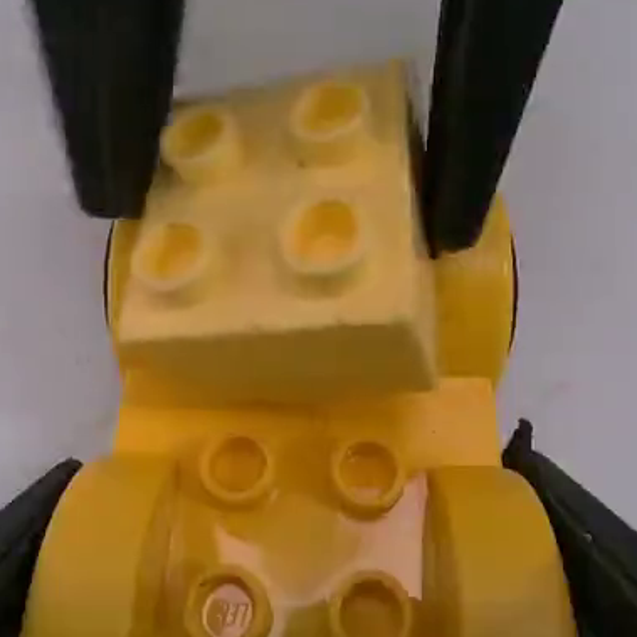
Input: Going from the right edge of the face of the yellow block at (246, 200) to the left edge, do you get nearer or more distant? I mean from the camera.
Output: More distant
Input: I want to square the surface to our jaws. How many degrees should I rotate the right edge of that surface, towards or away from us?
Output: Turn it away from us by 13 degrees
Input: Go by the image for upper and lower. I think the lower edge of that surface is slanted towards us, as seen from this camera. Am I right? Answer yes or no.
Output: Yes
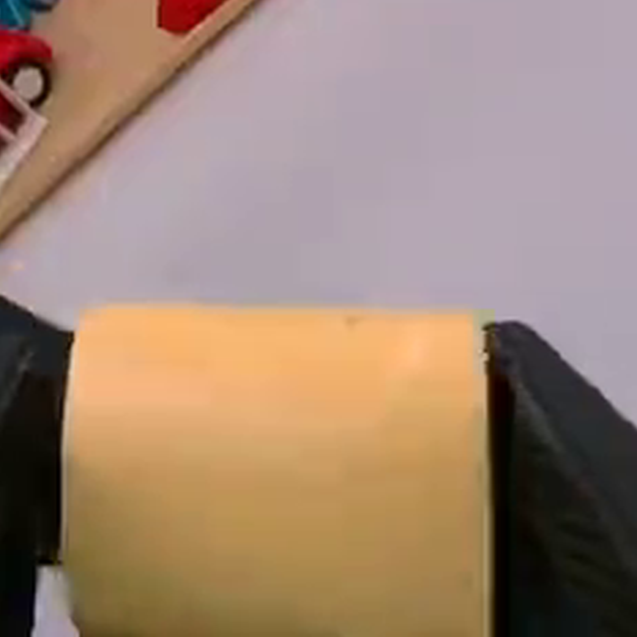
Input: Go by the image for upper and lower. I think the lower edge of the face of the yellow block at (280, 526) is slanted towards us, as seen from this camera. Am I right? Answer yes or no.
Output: No
